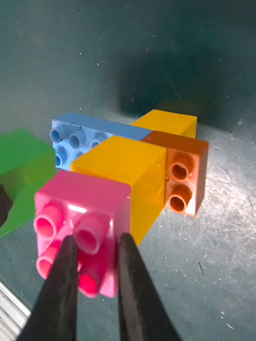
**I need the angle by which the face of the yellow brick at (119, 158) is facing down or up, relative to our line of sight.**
Up by 62 degrees.

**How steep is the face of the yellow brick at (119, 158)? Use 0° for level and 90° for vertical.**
87 degrees.

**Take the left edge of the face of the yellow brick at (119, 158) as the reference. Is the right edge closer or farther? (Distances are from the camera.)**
Farther.

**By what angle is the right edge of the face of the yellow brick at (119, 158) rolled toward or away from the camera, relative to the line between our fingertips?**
Away from the camera by 2 degrees.

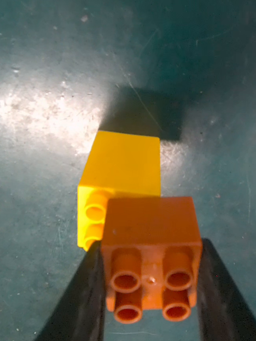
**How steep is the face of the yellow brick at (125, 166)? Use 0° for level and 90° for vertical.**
90 degrees.

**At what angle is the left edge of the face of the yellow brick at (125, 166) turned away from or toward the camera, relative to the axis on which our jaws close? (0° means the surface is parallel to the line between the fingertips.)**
Toward the camera by 7 degrees.

